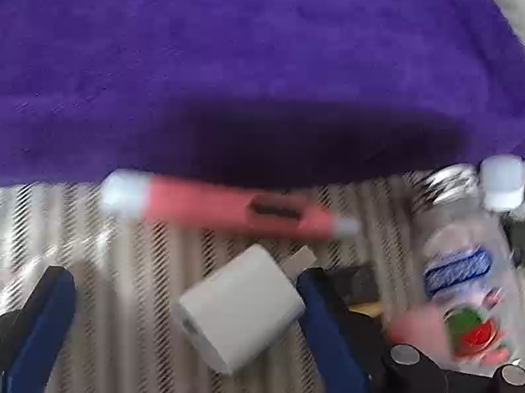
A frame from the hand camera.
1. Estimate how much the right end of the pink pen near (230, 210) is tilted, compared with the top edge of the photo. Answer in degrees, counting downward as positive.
9
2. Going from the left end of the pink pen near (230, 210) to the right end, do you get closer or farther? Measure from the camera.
farther
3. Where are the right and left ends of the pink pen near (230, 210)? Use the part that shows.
(360, 229) and (101, 188)
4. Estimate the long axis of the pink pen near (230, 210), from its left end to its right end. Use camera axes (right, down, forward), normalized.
[0.93, 0.16, 0.32]
